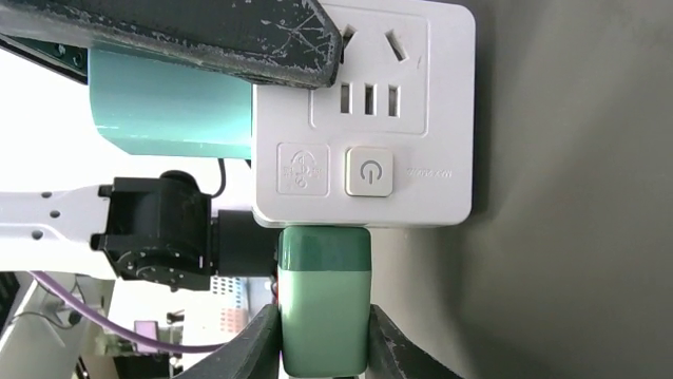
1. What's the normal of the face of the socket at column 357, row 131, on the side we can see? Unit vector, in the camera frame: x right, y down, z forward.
[0.13, -0.07, -0.99]
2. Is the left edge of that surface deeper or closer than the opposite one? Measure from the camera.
closer
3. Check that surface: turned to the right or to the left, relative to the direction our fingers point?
to the right
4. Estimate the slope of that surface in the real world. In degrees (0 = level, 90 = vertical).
80°
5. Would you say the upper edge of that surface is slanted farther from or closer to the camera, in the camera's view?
farther from the camera
